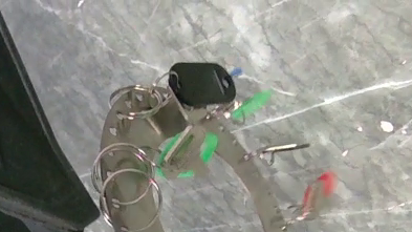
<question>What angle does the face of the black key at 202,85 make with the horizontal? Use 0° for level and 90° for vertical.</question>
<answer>81 degrees</answer>
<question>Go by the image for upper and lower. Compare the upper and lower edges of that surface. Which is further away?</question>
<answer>upper</answer>
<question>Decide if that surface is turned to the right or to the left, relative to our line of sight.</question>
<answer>right</answer>
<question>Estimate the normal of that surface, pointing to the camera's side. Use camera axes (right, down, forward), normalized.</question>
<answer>(0.68, -0.46, -0.57)</answer>
